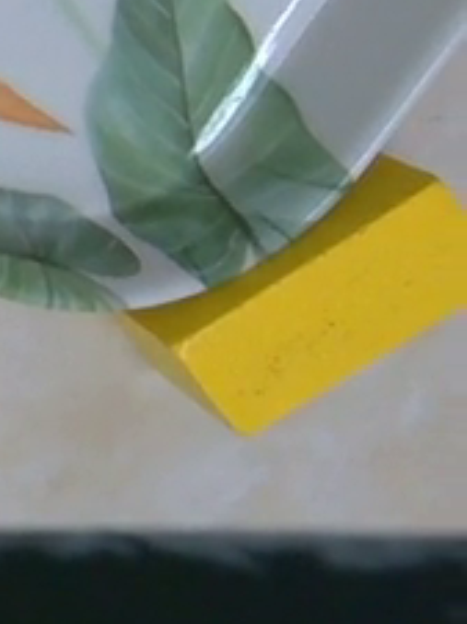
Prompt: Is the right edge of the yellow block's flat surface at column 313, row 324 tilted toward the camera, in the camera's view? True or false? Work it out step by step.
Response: Normal (right, down, forward): [0.52, 0.42, -0.75]
Result: false

